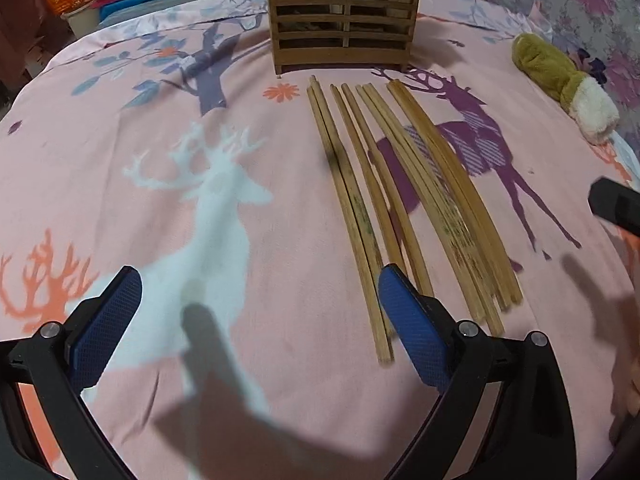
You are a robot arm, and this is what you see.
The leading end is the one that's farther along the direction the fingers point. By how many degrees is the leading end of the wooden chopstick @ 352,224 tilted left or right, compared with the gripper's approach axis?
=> 5 degrees left
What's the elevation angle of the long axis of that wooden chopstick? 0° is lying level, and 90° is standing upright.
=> 0 degrees
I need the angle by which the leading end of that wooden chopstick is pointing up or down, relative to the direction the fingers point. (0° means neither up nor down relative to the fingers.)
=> 36 degrees up
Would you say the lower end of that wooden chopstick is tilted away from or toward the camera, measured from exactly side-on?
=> toward the camera
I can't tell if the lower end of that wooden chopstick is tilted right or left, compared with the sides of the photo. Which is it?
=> right
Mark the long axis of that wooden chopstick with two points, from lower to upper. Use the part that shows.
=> 383,364 and 308,86
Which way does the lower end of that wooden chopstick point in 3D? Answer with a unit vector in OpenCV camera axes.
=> x=0.18, y=0.88, z=-0.44
